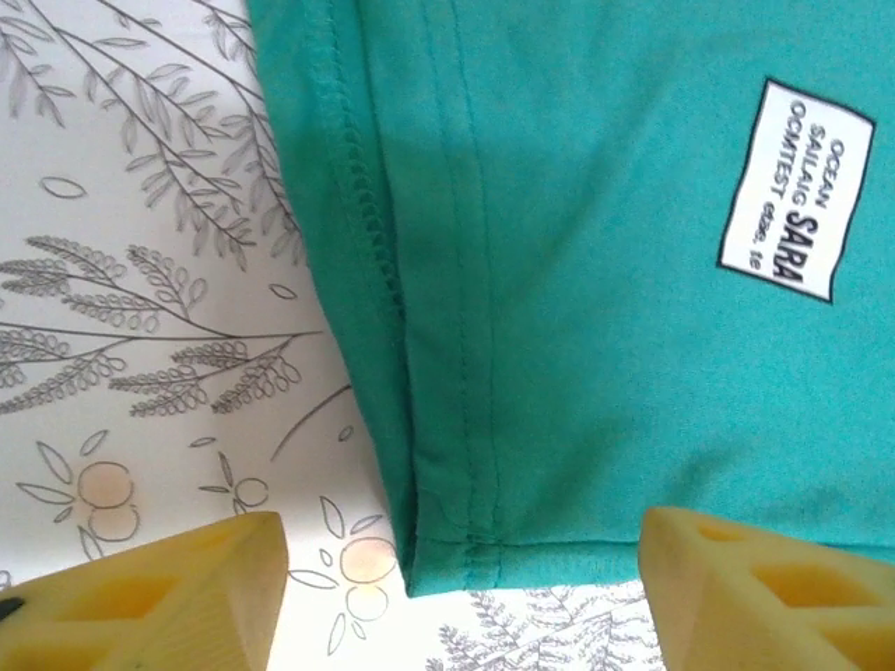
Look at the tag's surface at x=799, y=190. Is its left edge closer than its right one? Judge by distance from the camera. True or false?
true
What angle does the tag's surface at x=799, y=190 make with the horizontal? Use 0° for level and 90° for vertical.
2 degrees
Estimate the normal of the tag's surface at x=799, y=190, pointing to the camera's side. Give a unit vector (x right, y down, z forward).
(0.17, 0.04, -0.98)
